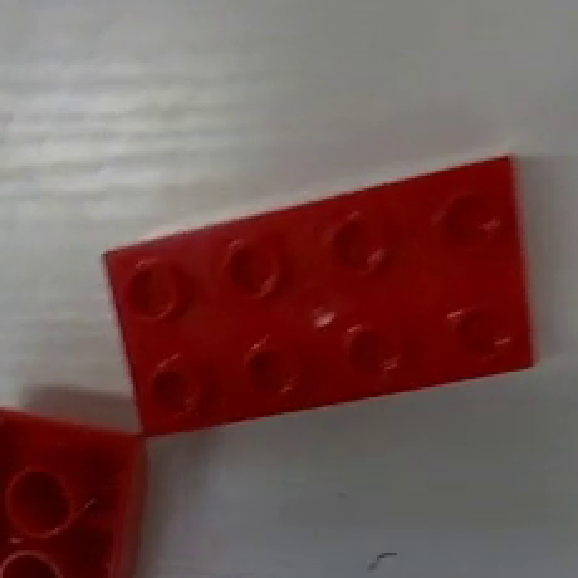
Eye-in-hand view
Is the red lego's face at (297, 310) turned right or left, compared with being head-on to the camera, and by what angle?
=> 6 degrees left.
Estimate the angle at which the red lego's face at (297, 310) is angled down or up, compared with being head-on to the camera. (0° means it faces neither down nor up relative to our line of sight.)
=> 4 degrees down.
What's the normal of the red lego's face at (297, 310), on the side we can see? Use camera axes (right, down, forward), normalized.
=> x=-0.11, y=0.06, z=-0.99
